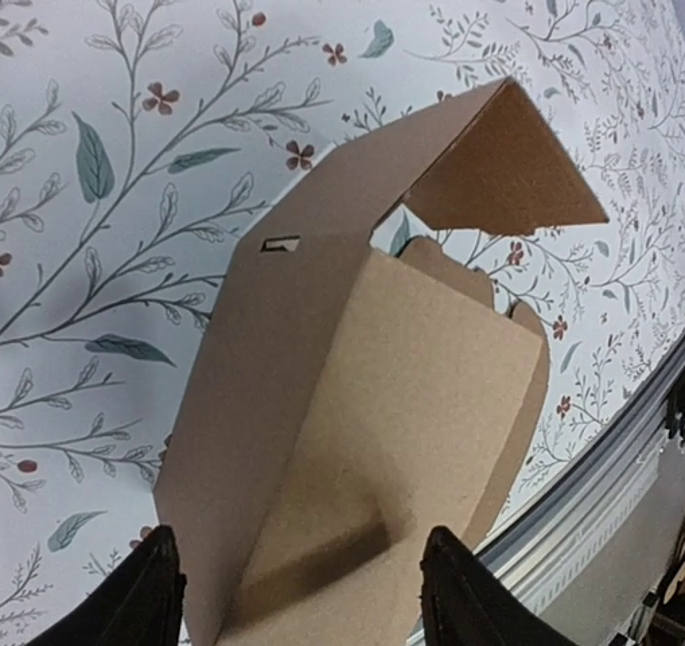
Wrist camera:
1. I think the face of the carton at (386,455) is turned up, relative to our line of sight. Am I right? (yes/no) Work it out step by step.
Normal (right, down, forward): [0.45, 0.13, -0.89]
Result: No.
